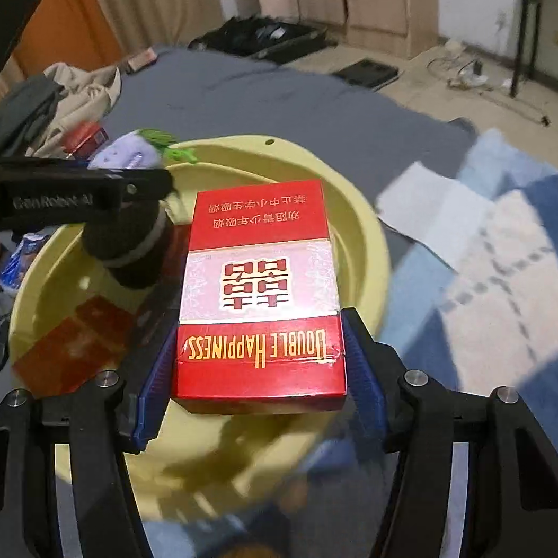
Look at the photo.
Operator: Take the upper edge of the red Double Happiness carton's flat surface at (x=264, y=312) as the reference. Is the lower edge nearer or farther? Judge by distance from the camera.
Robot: nearer
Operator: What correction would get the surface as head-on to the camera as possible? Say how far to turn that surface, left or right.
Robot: turn it right by 7°
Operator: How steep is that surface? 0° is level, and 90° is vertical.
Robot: 8°
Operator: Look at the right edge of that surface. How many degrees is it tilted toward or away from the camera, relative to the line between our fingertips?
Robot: toward the camera by 7°
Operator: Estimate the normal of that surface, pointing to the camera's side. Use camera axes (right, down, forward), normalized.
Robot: x=-0.07, y=-0.48, z=-0.88
